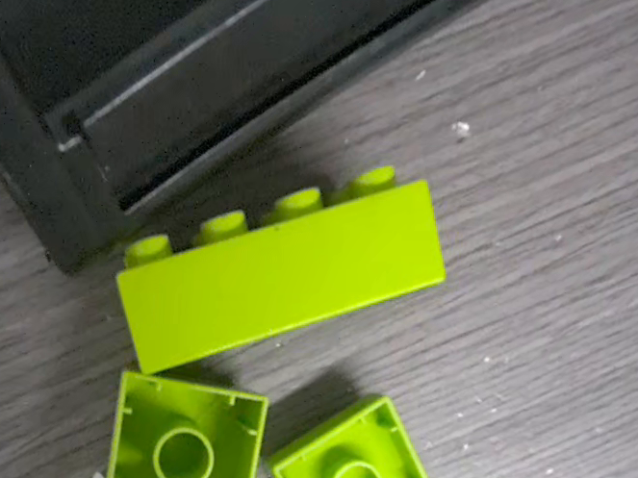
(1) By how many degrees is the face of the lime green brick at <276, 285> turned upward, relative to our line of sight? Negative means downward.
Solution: 3
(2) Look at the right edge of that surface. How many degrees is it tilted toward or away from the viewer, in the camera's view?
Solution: away from the viewer by 14 degrees
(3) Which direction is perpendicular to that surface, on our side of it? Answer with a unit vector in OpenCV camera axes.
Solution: [0.30, -0.11, -0.95]
